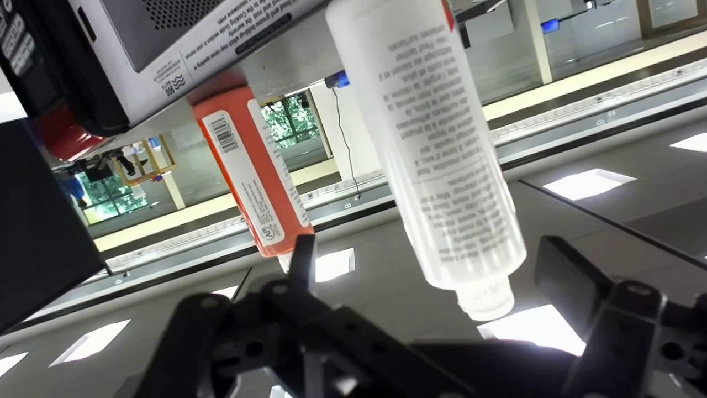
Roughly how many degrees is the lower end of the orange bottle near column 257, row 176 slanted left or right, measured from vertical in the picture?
Right by 26 deg.
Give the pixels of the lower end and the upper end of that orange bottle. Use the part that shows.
column 295, row 252 and column 217, row 94
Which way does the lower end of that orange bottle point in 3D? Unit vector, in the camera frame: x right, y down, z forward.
x=0.39, y=0.89, z=0.23
